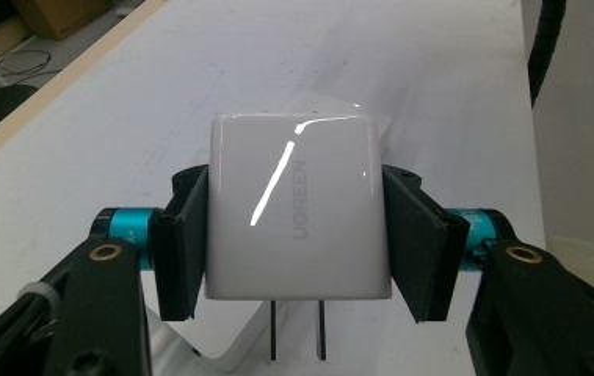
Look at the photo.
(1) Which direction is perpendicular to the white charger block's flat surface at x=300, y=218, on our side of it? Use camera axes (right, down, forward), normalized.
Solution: x=0.05, y=-0.21, z=-0.98
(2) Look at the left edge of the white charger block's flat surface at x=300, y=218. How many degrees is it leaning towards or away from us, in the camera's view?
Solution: 4 degrees towards.
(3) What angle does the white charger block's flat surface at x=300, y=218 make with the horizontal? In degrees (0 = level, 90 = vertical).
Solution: 28 degrees.
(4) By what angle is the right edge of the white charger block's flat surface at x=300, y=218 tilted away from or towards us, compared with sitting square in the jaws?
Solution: 3 degrees towards.
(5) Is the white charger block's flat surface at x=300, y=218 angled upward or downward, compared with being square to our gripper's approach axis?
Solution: Up.
